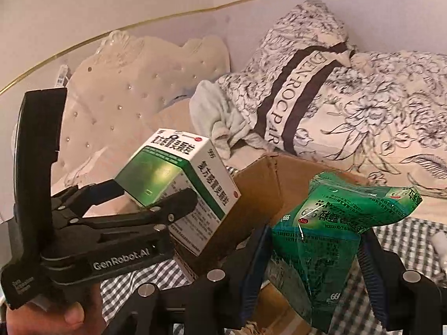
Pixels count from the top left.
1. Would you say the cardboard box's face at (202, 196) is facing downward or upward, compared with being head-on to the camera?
Downward
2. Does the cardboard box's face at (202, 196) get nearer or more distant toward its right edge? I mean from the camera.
More distant
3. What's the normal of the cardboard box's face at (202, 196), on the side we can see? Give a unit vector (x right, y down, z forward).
[0.71, 0.22, -0.67]
